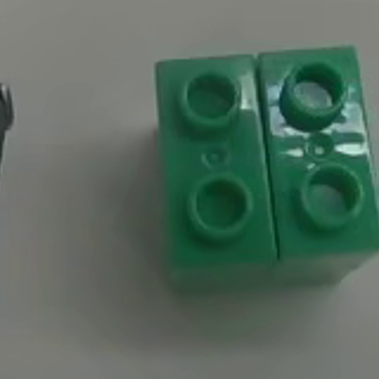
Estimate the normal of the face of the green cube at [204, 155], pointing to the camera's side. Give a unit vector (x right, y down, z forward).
x=-0.08, y=-0.18, z=-0.98
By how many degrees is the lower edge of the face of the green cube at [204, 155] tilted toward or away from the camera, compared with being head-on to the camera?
12 deg toward.
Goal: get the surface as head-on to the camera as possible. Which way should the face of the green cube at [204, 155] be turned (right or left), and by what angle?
Turn it 4 deg right.
